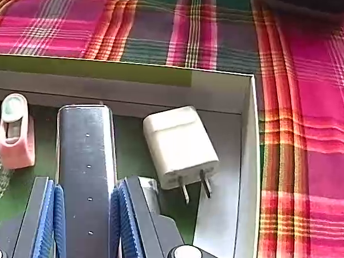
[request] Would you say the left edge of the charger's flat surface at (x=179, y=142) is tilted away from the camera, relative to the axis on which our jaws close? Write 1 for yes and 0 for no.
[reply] 1
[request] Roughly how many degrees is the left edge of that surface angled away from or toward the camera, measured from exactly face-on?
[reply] toward the camera by 4°
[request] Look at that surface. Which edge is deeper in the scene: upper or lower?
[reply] the upper edge
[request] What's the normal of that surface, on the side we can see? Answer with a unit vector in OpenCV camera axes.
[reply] x=0.04, y=-0.59, z=-0.81
